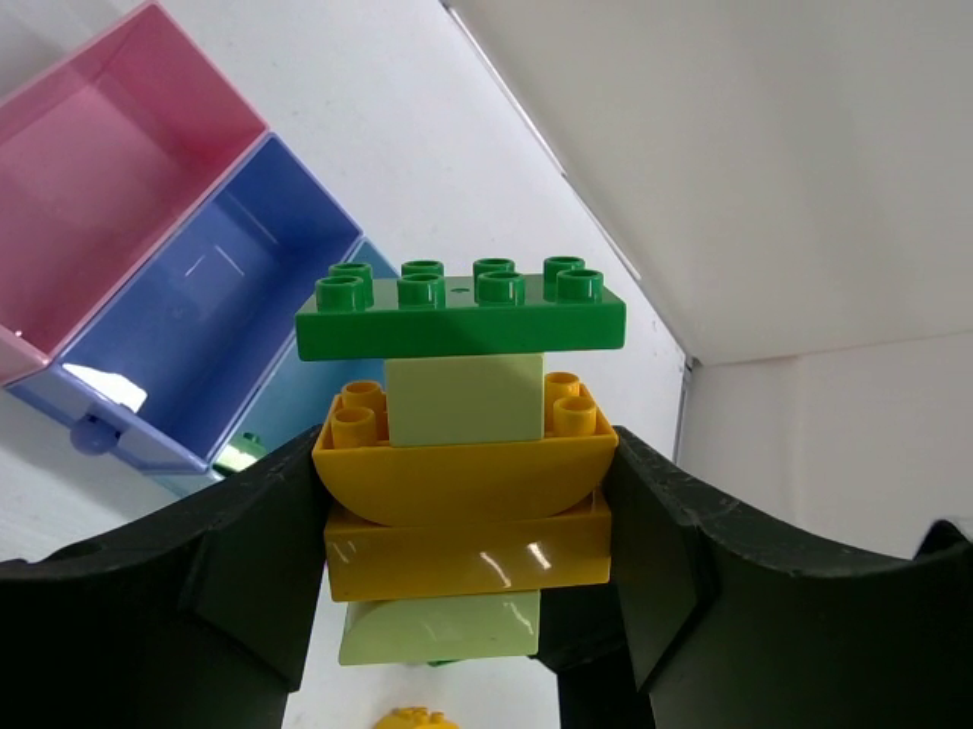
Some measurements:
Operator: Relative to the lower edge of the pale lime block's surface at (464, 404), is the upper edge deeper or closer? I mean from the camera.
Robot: Closer
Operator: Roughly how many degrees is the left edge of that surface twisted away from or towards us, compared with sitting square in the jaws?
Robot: 5° towards us
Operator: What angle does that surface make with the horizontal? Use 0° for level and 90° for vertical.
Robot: 52°
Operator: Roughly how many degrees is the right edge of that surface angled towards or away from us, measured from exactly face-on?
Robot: 3° away from us
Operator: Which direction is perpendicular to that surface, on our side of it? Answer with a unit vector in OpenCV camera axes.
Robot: x=0.08, y=0.32, z=-0.94
